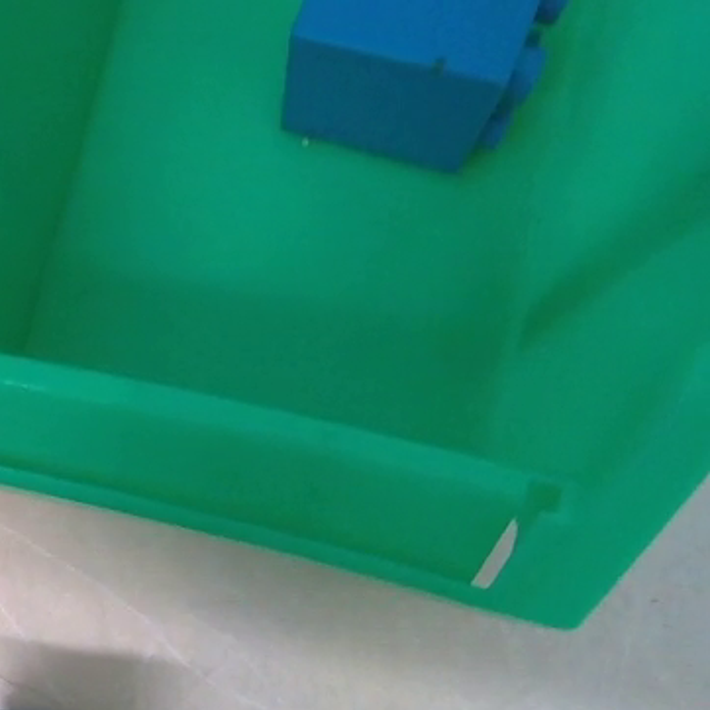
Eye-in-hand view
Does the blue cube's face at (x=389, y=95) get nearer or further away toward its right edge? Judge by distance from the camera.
nearer

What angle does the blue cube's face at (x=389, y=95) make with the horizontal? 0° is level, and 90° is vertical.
87 degrees

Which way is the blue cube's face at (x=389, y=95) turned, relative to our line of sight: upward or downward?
down

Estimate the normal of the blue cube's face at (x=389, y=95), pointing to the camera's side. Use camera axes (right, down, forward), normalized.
x=-0.28, y=0.91, z=-0.31

